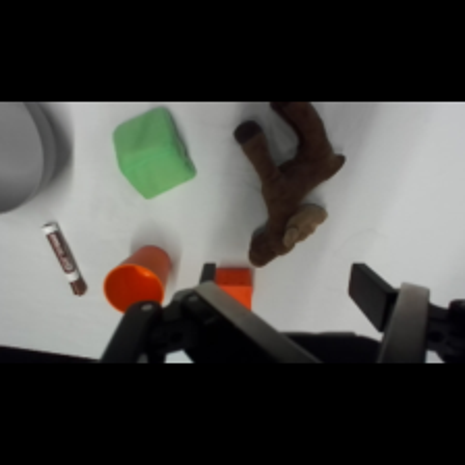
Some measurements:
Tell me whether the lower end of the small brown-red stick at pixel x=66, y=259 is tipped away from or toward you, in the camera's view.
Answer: away
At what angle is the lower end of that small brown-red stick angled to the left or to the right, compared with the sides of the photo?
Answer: right by 26 degrees
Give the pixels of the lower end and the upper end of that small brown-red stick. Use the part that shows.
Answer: x=83, y=294 and x=47, y=222
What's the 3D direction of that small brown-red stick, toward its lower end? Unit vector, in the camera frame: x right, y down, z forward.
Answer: x=0.14, y=0.90, z=0.41
